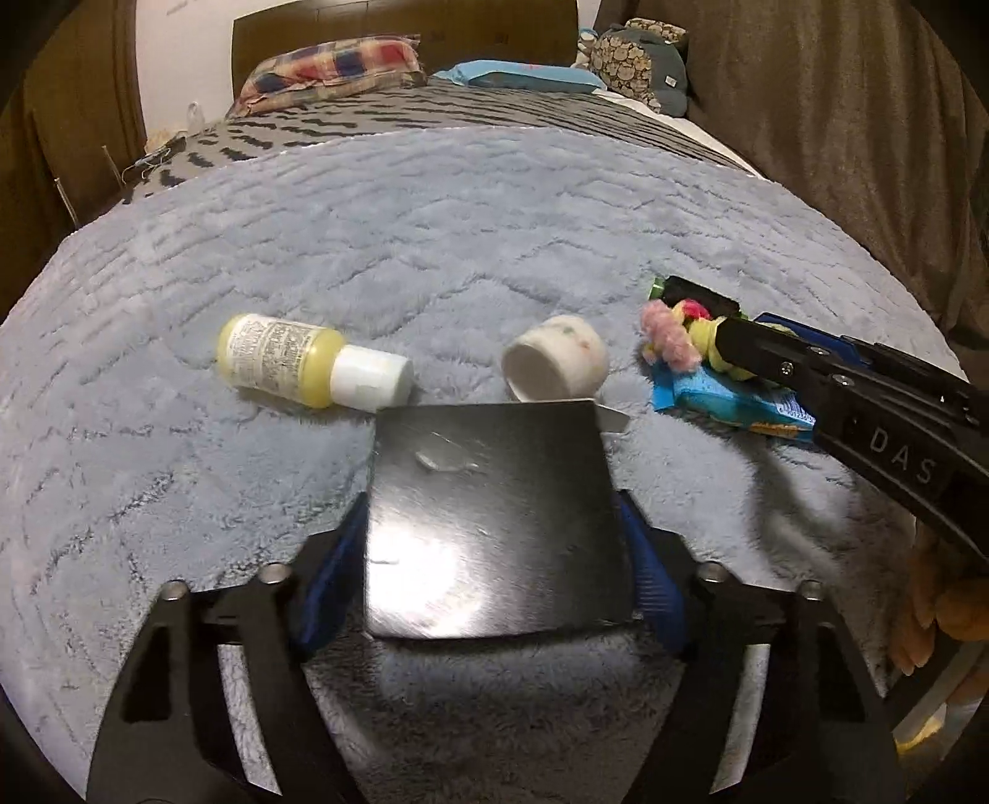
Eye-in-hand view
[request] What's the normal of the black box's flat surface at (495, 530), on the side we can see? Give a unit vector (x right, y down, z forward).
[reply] [0.03, -0.57, -0.82]
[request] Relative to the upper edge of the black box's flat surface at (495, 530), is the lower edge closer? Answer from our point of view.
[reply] Yes.
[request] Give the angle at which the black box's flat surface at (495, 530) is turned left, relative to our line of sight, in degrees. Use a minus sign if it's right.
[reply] -2
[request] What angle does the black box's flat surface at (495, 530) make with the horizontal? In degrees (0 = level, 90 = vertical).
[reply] 3°.
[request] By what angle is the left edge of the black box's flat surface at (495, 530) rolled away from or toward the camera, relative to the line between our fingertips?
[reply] Toward by 1°.
